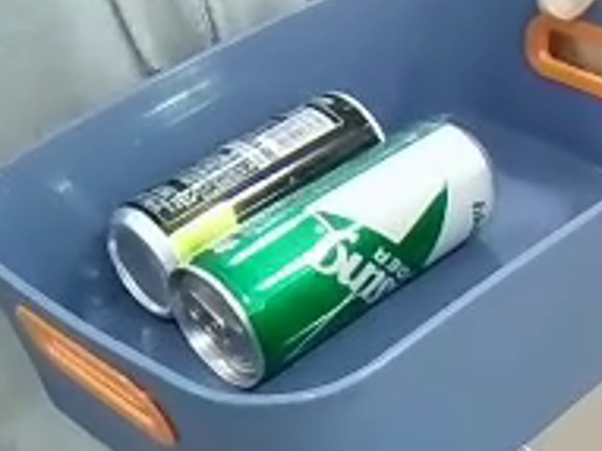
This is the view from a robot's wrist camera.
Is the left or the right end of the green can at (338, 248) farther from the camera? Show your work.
Ends: left (198, 353); right (481, 147)
Axis, right to left (right, down, forward): [-0.71, 0.52, -0.49]
Result: right
